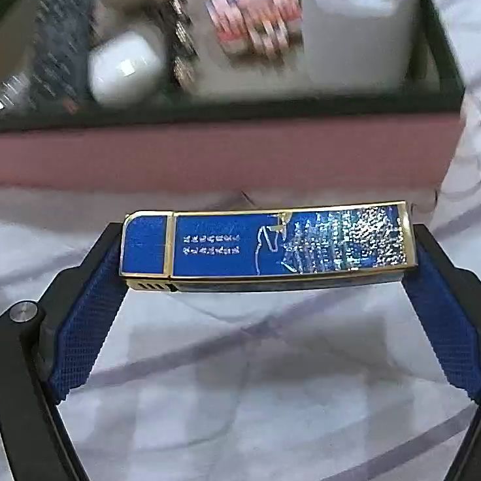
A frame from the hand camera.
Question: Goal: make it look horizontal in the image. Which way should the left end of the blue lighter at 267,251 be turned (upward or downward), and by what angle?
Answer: turn it 3° up

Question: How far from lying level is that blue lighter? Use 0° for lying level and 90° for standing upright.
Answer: 7°

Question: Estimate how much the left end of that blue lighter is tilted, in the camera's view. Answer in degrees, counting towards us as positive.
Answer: -1

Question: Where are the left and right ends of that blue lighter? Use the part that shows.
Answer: 118,251 and 416,238

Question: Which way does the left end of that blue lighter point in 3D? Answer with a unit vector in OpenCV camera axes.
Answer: (-1.00, 0.04, 0.08)

